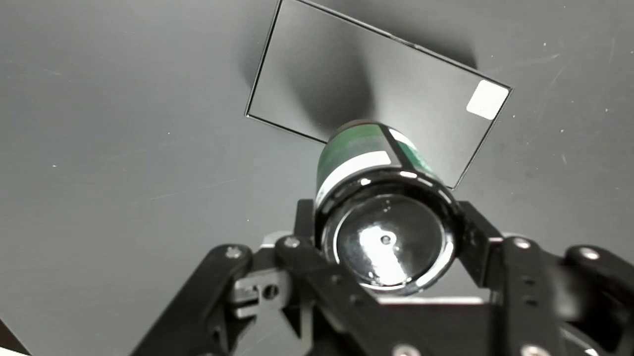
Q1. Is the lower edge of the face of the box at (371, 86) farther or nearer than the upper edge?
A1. Farther

